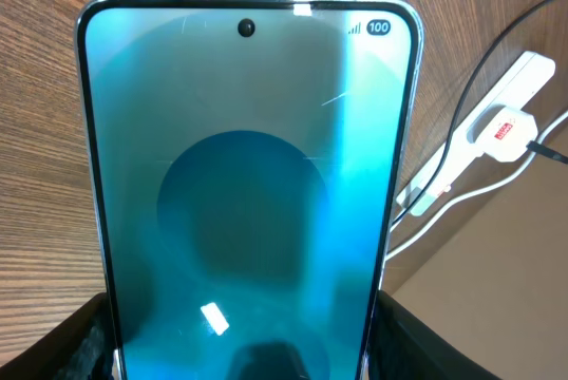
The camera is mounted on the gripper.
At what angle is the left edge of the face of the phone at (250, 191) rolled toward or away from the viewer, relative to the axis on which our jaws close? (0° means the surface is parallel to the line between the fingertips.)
2 degrees away from the viewer
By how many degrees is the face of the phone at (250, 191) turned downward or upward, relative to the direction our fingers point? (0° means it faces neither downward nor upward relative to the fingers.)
7 degrees upward
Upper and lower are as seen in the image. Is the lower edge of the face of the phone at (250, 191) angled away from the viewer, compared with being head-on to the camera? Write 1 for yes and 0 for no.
1
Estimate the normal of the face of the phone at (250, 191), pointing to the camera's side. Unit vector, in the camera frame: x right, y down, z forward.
[0.09, 0.32, -0.94]
